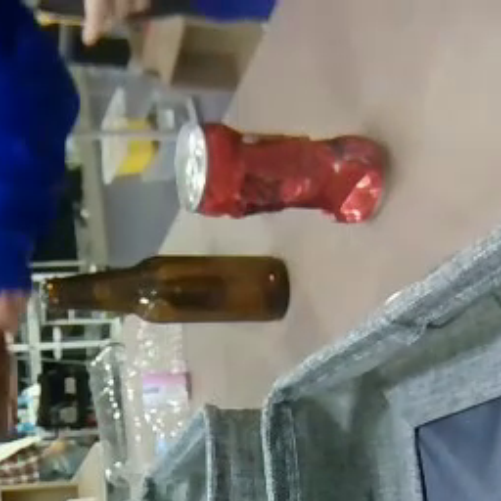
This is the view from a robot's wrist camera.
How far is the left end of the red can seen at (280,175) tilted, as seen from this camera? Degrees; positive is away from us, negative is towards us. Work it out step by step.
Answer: Ends: left (177,173); right (384,182)
Axis, right to left (right, down, forward): [-0.86, 0.03, -0.50]
Result: -34
